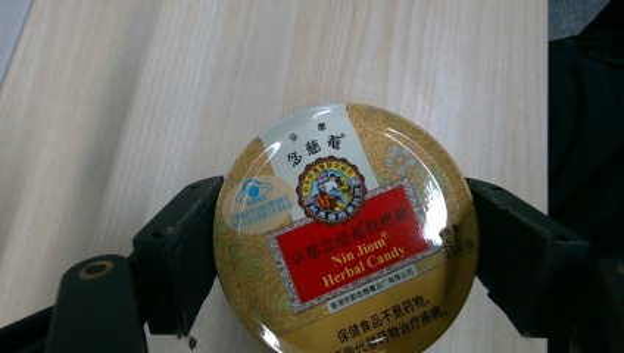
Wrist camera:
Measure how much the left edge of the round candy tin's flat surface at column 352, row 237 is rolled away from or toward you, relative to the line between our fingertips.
2° toward me.
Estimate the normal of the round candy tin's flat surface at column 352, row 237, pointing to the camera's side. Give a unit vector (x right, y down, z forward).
(0.04, -0.15, -0.99)
